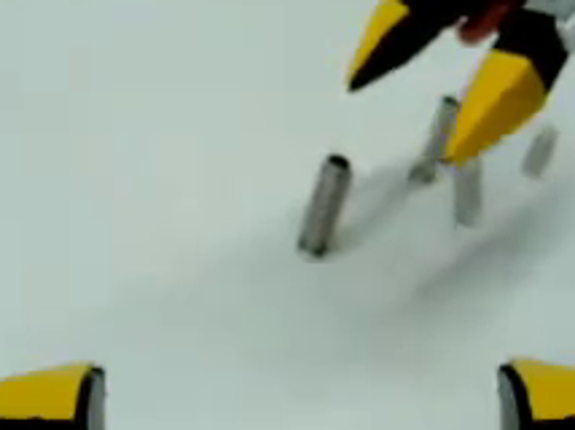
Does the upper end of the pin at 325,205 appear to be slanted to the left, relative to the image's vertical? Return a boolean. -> False
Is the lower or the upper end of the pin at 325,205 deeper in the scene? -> Lower
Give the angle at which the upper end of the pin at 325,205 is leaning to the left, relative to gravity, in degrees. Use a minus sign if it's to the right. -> -1
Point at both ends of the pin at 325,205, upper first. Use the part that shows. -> 342,155 and 308,255
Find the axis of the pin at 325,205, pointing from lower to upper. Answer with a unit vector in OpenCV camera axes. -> [0.20, -0.70, -0.68]
